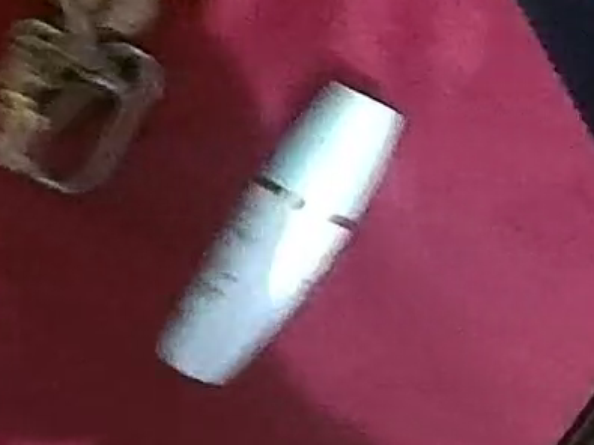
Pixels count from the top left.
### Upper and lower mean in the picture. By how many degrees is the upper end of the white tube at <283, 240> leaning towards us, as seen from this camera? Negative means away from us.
8

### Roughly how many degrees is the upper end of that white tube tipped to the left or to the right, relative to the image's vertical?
right by 34°

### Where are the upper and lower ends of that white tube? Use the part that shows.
<371, 96> and <185, 376>

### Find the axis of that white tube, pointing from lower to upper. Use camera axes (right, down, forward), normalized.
x=0.50, y=-0.86, z=-0.11

